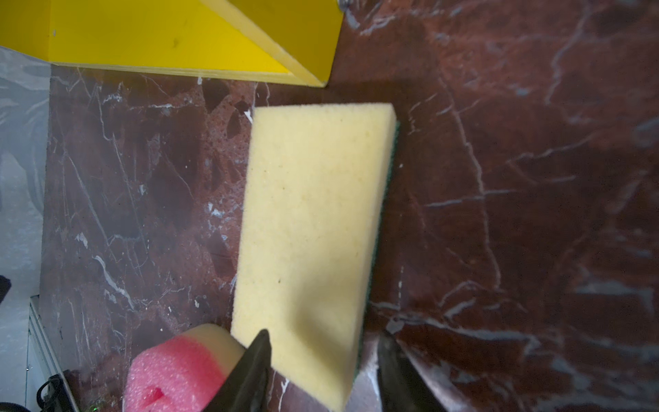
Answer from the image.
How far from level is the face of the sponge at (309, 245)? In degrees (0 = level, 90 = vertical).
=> 1 degree.
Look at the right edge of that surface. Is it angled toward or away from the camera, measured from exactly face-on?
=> Toward.
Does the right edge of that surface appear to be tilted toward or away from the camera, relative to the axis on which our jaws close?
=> Toward.
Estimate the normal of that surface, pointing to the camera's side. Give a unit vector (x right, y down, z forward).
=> [-0.46, 0.02, -0.89]
